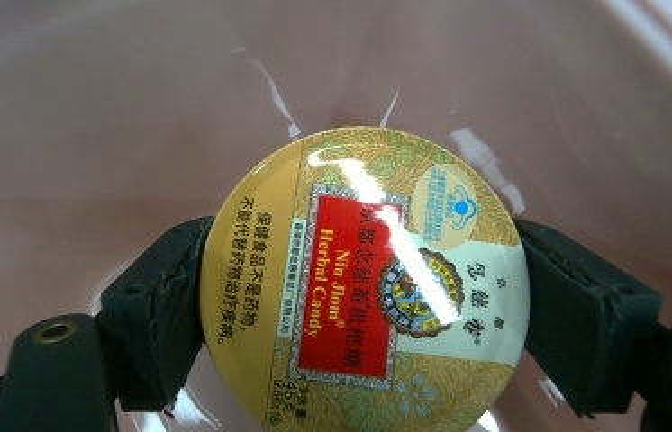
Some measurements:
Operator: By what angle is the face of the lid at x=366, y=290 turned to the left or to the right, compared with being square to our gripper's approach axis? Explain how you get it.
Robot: Normal (right, down, forward): x=0.04, y=-0.13, z=-0.99
Fingers: x=-0.04, y=-0.30, z=0.95
Result: 0 degrees
